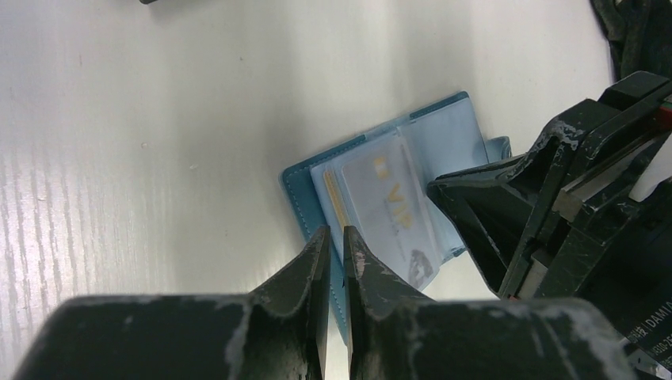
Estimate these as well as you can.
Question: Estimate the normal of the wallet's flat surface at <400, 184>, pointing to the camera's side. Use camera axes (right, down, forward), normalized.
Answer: (0.52, -0.06, -0.86)

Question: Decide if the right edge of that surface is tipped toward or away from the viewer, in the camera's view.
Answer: Away

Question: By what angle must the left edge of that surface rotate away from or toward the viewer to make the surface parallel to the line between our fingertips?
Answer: Turn it away from the viewer by 32 deg

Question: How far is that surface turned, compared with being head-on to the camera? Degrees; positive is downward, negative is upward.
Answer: -5

